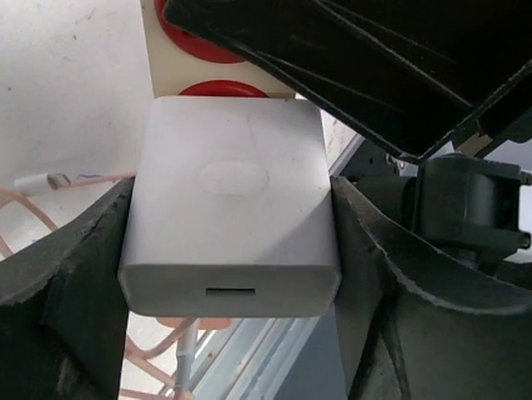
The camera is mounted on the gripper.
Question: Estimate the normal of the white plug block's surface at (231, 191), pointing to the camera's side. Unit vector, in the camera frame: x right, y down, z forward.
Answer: x=0.06, y=-0.50, z=-0.86

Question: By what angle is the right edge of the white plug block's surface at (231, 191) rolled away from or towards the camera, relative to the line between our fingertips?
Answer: away from the camera by 3 deg

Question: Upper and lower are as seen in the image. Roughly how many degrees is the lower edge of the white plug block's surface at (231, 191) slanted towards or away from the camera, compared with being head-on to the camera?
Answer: towards the camera by 31 deg

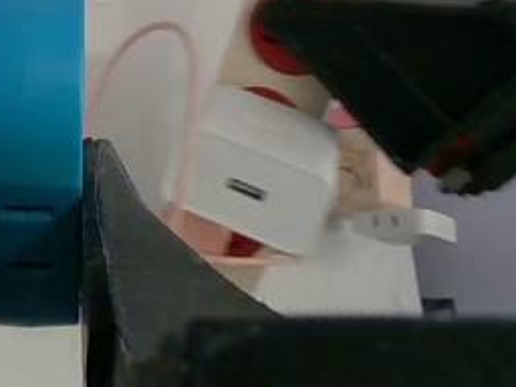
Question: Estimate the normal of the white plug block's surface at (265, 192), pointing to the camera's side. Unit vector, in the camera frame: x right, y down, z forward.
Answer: x=-0.14, y=0.35, z=-0.93

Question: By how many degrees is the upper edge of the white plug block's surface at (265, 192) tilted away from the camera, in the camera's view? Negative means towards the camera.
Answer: -21

